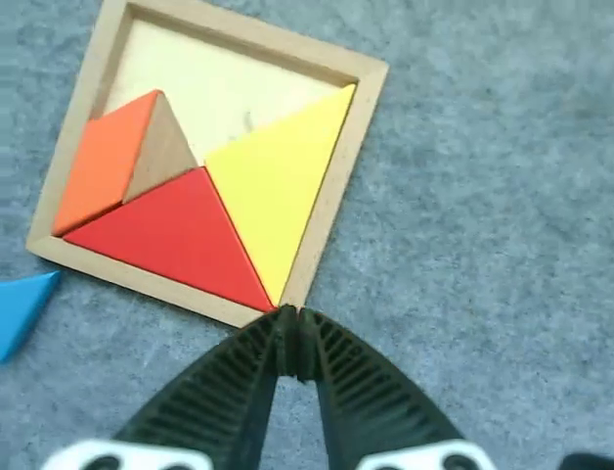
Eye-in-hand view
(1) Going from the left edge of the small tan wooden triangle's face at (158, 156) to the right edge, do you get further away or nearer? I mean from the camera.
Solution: Nearer.
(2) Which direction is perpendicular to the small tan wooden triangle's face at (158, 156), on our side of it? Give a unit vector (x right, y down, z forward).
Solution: x=-0.11, y=0.02, z=-0.99
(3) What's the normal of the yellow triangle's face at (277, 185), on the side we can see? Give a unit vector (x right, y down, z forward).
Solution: x=-0.10, y=0.02, z=-0.99
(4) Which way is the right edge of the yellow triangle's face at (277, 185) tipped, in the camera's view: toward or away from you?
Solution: Toward.
